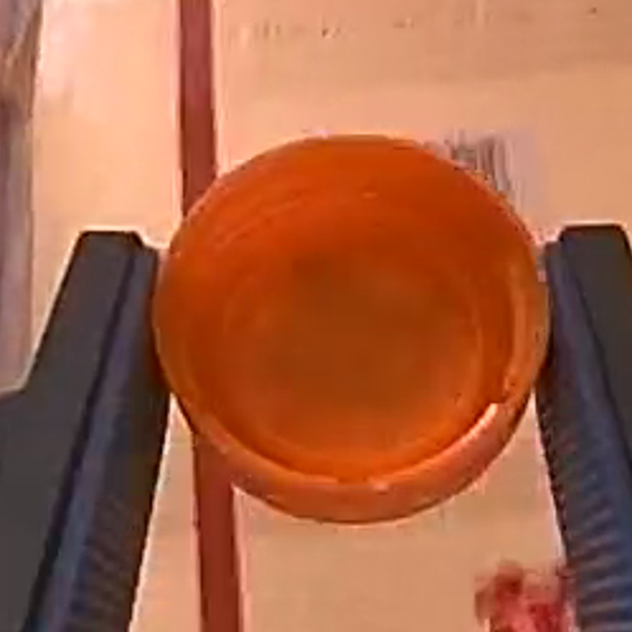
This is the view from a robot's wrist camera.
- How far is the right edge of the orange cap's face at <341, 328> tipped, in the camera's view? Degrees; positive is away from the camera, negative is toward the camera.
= 4
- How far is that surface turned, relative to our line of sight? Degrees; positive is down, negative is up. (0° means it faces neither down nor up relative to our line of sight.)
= -6
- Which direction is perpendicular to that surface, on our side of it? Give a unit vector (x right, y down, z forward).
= [0.05, -0.12, -0.99]
